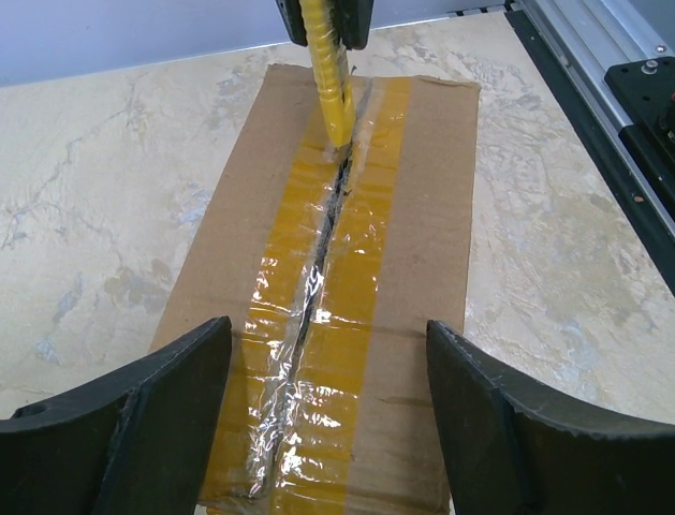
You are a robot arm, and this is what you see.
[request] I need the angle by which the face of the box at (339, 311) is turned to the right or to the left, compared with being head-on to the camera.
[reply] 3 degrees to the left
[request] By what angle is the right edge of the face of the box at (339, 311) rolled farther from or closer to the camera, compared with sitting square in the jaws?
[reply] 2 degrees closer to the camera
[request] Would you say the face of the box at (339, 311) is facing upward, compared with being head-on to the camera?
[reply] yes
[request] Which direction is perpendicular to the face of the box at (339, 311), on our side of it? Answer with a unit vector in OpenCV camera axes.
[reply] (-0.05, -0.49, -0.87)
